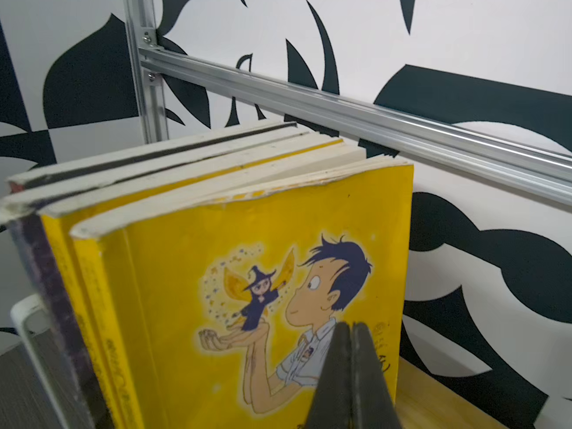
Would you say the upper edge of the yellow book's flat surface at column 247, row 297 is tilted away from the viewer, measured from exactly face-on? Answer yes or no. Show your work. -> Normal (right, down, forward): [0.40, 0.36, -0.85]
Result: no
